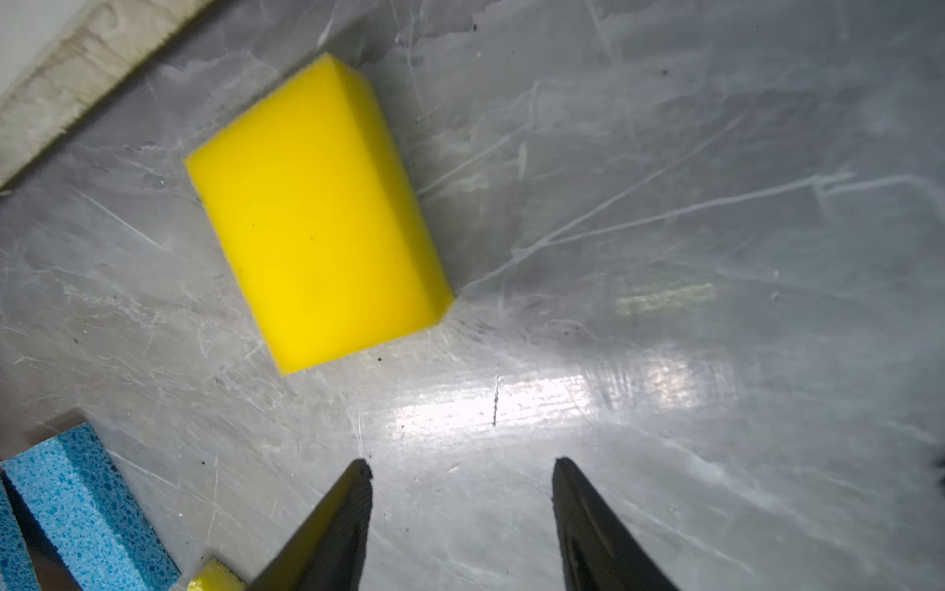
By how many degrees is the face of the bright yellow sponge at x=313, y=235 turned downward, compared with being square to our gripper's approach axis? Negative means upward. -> -12
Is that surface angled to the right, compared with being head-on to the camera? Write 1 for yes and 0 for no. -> 0
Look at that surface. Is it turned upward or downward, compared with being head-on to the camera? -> Downward
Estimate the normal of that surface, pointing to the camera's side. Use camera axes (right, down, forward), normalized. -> [-0.22, 0.27, -0.94]
